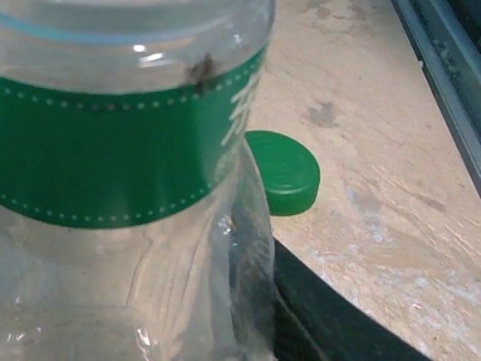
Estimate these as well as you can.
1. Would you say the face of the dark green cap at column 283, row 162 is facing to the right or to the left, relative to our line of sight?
Right.
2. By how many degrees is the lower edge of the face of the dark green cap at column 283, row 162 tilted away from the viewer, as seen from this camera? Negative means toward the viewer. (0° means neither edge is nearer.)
-46
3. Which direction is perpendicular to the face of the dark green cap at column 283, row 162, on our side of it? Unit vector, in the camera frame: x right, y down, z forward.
(0.18, -0.67, -0.72)
